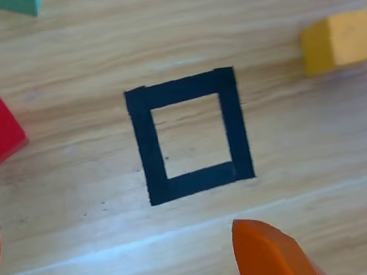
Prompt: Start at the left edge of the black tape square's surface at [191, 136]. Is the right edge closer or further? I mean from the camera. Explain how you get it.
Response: Normal (right, down, forward): [0.32, -0.10, -0.94]
Result: Further.

